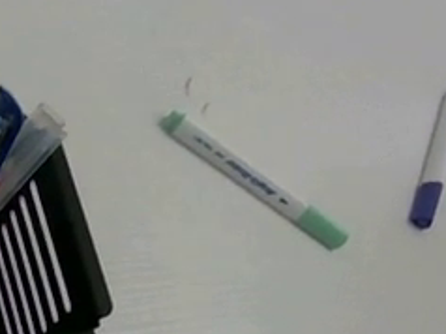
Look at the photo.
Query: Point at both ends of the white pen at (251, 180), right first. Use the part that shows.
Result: (342, 244) and (163, 118)
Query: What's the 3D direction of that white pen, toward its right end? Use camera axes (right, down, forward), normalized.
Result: (0.79, 0.57, 0.21)
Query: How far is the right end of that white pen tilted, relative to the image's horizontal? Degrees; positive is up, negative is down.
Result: -35
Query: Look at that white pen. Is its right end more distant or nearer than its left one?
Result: More distant
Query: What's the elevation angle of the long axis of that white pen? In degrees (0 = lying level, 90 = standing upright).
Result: 0°
